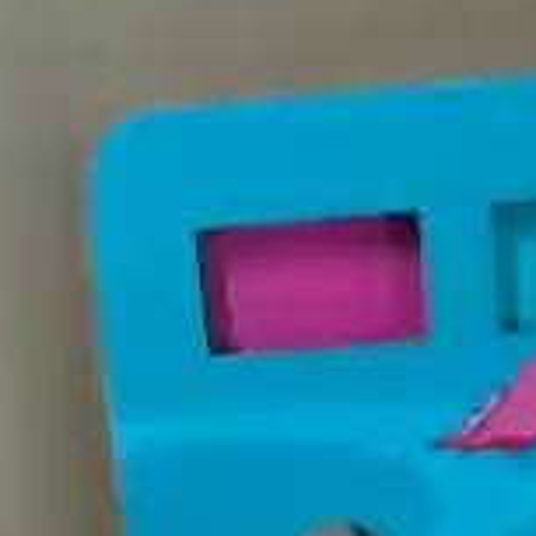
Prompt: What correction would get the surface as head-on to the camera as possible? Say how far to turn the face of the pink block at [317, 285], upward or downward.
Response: Turn it down by 2°.

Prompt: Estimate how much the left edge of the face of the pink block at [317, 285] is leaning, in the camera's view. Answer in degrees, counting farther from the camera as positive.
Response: 8

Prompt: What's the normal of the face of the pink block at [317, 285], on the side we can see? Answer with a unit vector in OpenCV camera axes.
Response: x=-0.18, y=-0.04, z=-0.98

